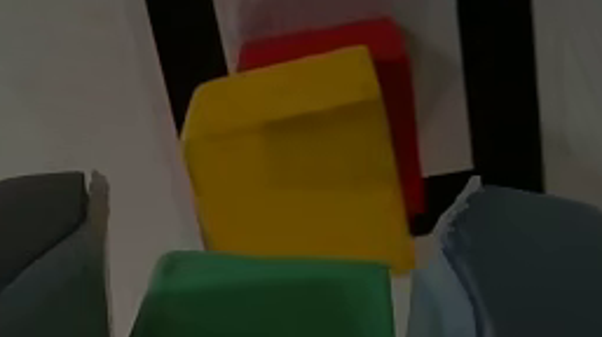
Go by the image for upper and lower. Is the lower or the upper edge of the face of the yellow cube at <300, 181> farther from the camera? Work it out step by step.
Normal (right, down, forward): x=0.01, y=0.29, z=-0.96
Result: lower
